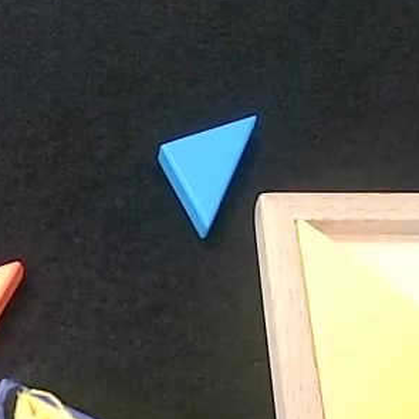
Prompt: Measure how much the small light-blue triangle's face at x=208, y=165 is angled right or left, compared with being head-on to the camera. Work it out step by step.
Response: Normal (right, down, forward): (0.18, -0.56, -0.81)
Result: 12 degrees right

